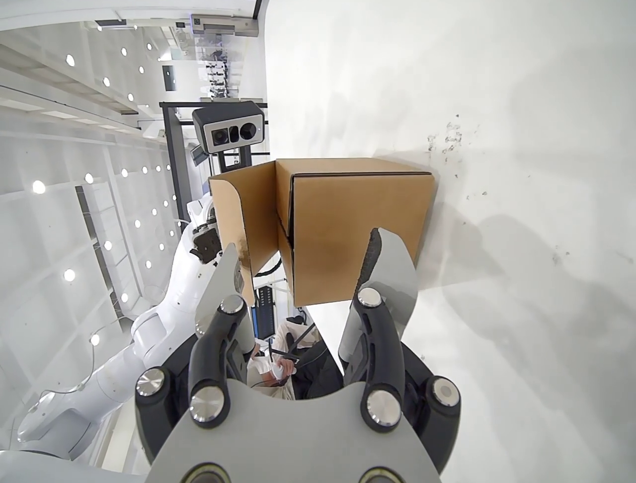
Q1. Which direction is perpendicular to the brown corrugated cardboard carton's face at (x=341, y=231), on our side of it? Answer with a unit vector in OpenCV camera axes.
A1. x=0.22, y=0.49, z=-0.84

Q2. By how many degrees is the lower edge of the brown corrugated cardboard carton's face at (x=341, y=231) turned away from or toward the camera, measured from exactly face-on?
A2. Away from the camera by 29°

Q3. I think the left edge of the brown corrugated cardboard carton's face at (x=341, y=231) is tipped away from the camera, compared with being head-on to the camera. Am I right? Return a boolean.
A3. False

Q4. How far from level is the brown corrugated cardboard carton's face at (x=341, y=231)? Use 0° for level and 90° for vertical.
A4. 84°

